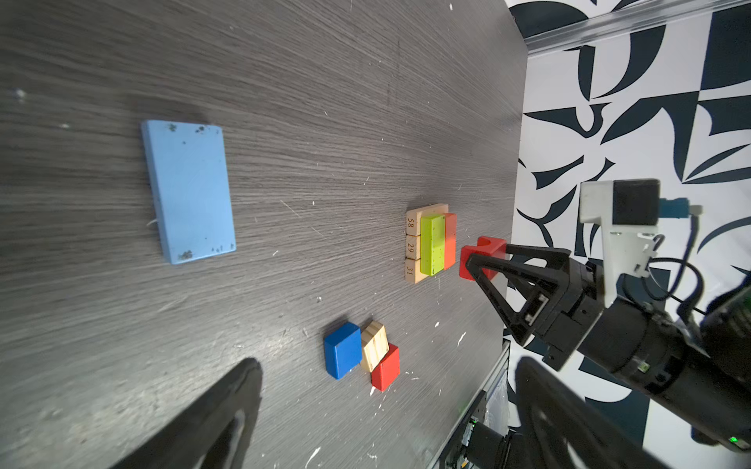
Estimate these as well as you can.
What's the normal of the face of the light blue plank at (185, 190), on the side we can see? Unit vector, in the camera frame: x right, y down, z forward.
[0.73, 0.12, -0.67]
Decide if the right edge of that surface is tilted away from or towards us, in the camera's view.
away from us
